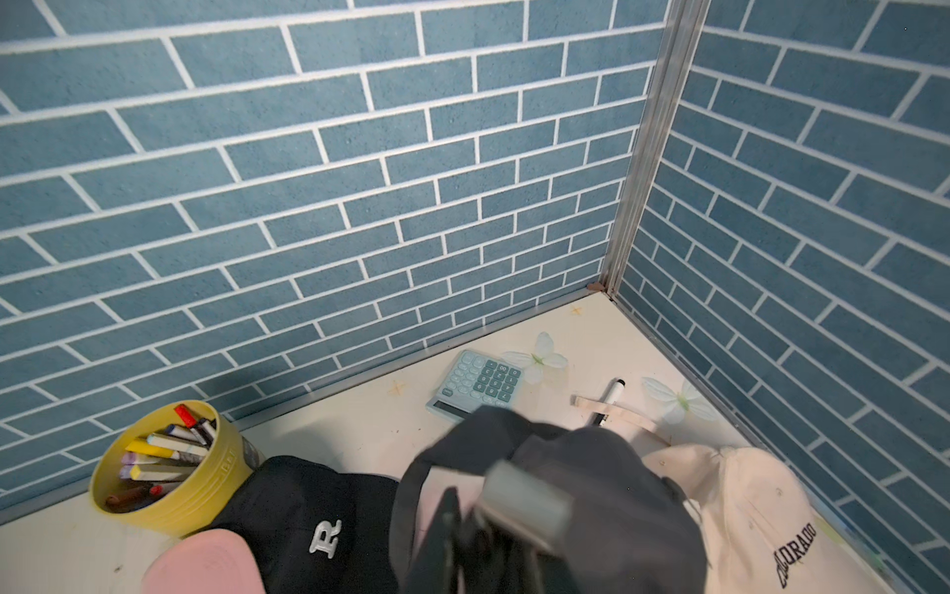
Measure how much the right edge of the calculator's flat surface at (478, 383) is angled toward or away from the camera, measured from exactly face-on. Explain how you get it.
Normal (right, down, forward): (-0.02, -0.78, -0.63)
Result: 1 deg toward the camera
